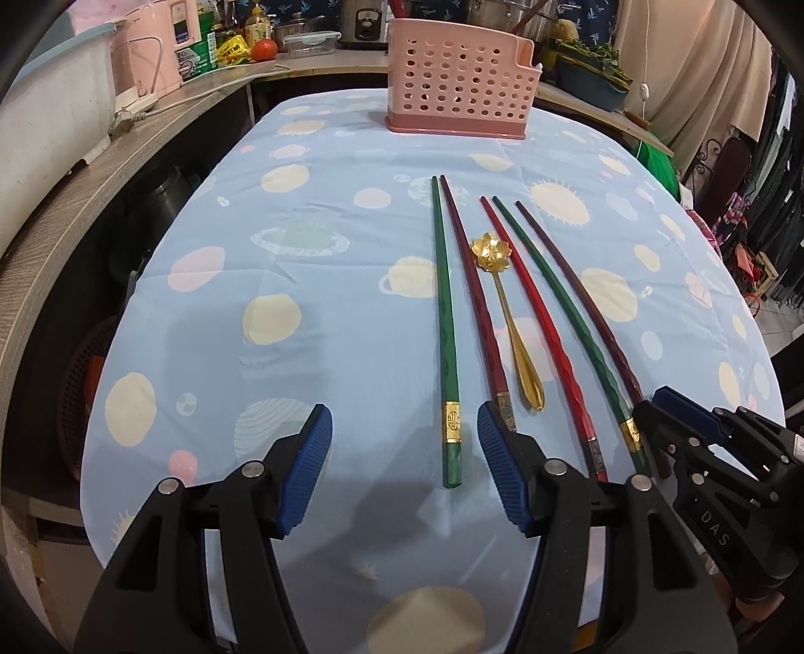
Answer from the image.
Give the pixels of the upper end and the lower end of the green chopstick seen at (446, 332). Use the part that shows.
(433, 176) and (451, 488)
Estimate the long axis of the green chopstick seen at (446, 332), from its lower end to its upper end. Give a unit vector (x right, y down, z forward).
[0.03, -0.84, 0.54]
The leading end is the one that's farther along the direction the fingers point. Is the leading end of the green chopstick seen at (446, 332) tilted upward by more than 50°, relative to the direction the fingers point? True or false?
false
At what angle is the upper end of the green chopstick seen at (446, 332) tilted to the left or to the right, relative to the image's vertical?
to the left by 3°
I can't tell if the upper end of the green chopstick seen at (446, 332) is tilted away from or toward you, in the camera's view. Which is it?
away from me
